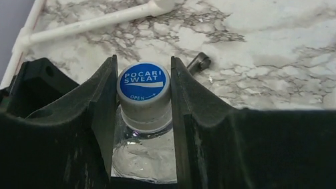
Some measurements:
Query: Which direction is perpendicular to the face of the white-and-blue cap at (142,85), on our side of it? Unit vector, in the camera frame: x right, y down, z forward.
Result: [-0.08, -0.47, -0.88]
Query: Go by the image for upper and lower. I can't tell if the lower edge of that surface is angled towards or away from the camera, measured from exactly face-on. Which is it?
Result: towards
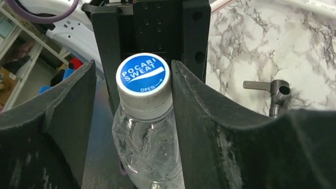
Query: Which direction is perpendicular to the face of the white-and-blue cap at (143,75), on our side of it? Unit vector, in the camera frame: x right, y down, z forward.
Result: [-0.11, -0.54, -0.83]
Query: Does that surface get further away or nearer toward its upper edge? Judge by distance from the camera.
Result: further away
